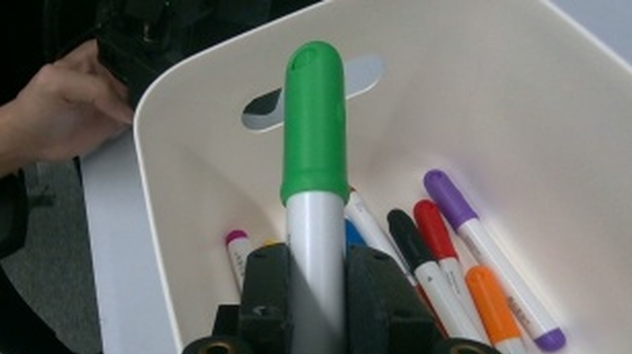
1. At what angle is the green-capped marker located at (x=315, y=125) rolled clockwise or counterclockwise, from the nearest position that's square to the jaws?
Clockwise by 3 degrees
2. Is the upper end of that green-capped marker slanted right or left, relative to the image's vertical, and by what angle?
Right by 1 degree
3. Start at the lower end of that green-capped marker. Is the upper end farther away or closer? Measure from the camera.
Farther away
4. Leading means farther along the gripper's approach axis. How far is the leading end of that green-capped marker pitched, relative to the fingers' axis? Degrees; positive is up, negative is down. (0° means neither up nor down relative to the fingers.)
52
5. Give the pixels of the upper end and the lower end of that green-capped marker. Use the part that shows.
(x=317, y=41) and (x=314, y=202)
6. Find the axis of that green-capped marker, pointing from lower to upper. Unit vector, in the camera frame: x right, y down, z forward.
[0.01, -0.87, 0.49]
